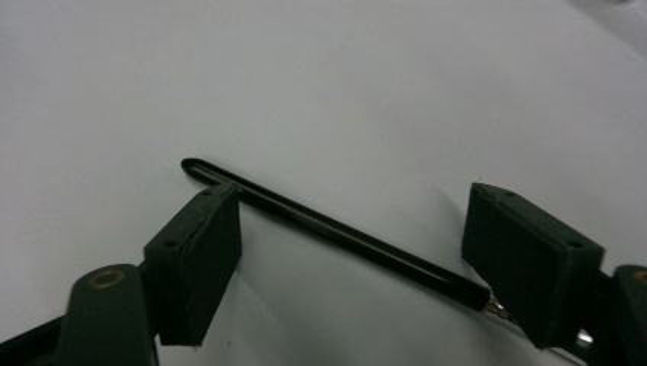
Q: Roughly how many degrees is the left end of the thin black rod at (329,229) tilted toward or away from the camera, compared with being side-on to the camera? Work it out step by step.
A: Ends: left (183,160); right (487,304)
Axis, right to left (right, down, forward): (-0.90, -0.41, 0.15)
Result: 5 deg away from the camera.
